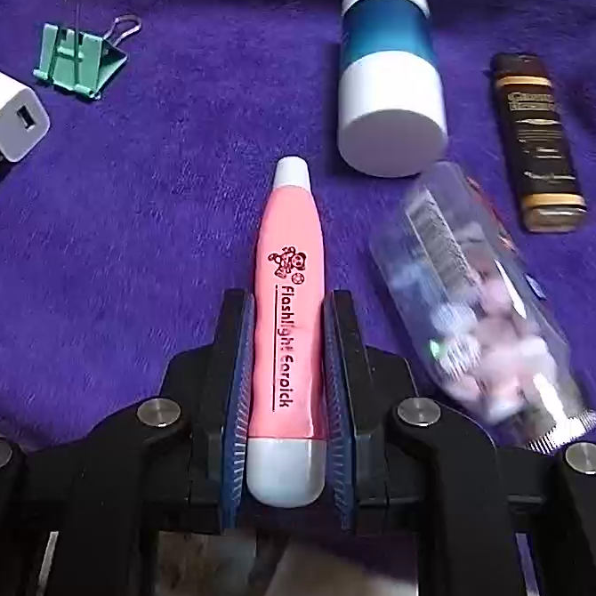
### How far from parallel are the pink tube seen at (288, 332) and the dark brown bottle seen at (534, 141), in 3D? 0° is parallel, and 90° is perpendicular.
5 degrees.

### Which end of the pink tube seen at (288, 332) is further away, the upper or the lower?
The upper end.

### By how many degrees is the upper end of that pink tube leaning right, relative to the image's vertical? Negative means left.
1

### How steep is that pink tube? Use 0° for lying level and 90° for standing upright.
2 degrees.

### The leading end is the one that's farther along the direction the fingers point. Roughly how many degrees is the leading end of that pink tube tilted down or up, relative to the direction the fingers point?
36 degrees up.

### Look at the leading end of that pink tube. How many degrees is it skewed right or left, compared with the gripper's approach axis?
1 degree right.

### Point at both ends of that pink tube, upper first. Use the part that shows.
(290, 156) and (286, 506)

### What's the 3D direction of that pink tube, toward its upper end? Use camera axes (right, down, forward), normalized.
x=0.00, y=-0.90, z=0.43

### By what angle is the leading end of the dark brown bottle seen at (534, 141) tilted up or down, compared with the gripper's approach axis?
39 degrees up.

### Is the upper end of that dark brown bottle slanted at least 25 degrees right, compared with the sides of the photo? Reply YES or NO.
NO

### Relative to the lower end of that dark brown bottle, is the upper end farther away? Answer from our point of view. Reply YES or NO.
YES

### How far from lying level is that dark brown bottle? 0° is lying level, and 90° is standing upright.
1 degree.

